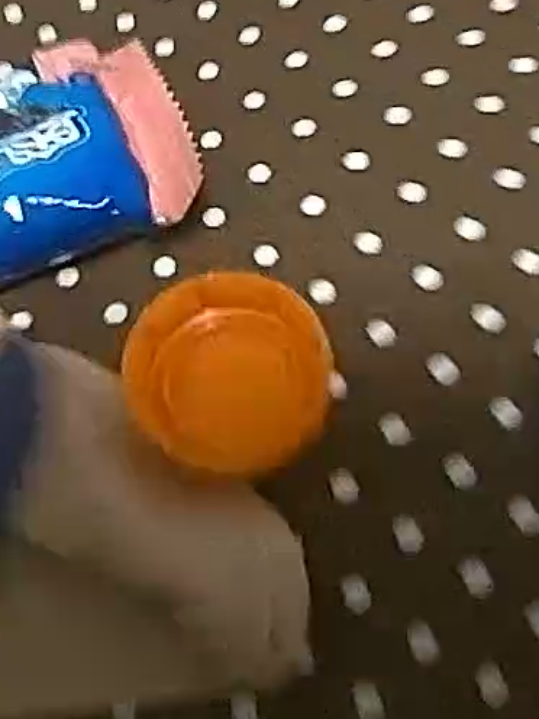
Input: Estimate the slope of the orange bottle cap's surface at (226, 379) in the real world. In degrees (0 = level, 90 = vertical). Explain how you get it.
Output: Normal (right, down, forward): [-0.05, -0.34, -0.94]
Up: [-0.12, -0.36, -0.92]
Result: 5 degrees
